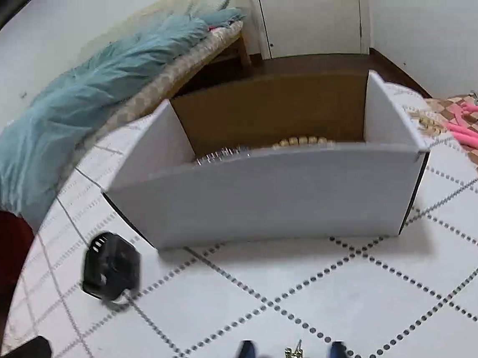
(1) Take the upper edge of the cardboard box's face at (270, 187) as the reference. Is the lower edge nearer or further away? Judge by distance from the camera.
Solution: Further away.
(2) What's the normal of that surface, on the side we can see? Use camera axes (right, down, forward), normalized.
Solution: [-0.12, 0.69, -0.72]
